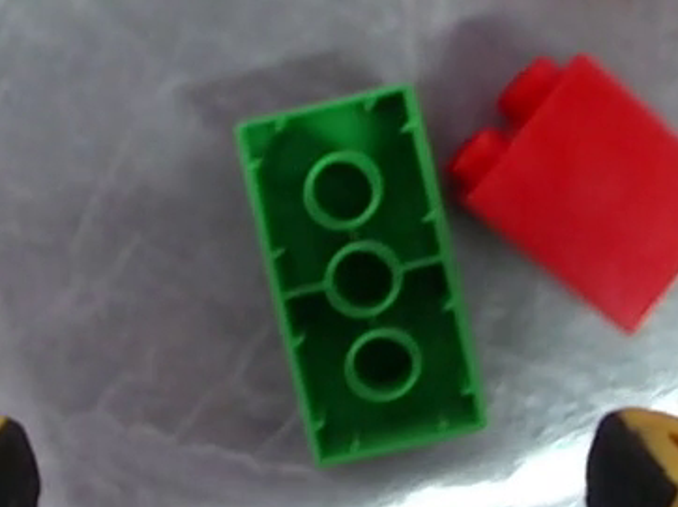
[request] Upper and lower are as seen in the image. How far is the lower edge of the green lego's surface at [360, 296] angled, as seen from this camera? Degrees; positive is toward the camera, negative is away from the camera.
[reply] -9
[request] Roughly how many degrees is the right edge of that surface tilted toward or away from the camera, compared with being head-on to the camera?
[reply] 0°
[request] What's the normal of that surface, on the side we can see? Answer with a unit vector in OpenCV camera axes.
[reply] [-0.02, 0.09, -1.00]
